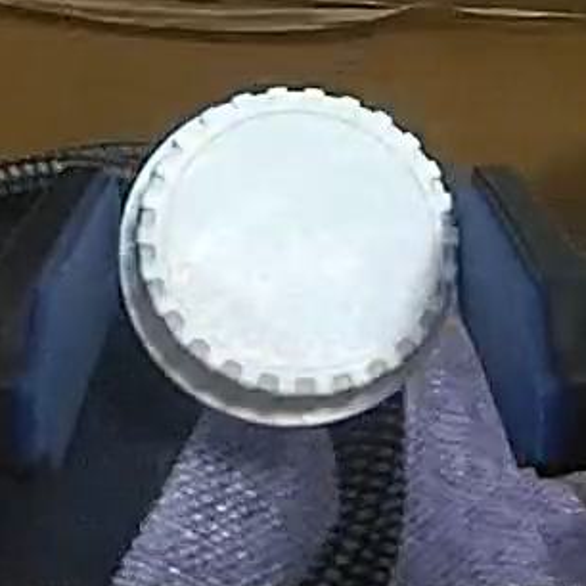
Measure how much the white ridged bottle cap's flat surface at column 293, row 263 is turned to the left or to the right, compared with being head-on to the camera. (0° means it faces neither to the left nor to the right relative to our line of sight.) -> 3° right
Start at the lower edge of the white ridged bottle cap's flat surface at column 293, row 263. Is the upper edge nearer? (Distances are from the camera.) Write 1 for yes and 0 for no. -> 0
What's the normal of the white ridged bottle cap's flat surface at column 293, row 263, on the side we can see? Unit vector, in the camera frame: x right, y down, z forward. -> (0.04, -0.32, -0.95)
